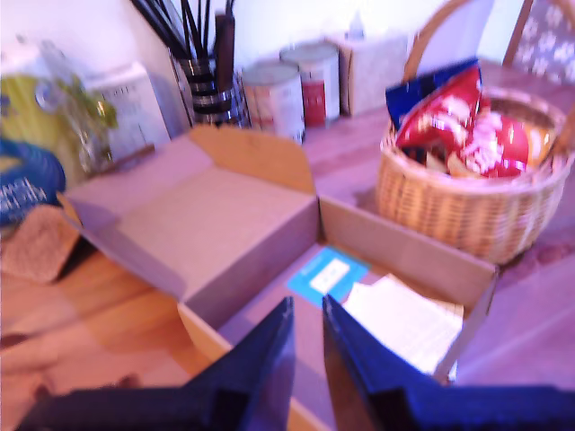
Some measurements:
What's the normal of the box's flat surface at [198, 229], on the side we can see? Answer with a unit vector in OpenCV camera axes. (-0.09, -0.74, -0.66)
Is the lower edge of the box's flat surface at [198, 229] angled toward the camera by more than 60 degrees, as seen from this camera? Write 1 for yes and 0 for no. 0
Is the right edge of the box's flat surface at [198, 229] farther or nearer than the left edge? Nearer.
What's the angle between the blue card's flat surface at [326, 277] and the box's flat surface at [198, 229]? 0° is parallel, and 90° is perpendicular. 3 degrees.
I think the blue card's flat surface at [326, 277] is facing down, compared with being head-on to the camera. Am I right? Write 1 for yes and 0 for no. 0
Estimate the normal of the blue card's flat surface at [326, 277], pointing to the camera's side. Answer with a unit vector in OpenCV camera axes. (-0.11, -0.78, -0.62)
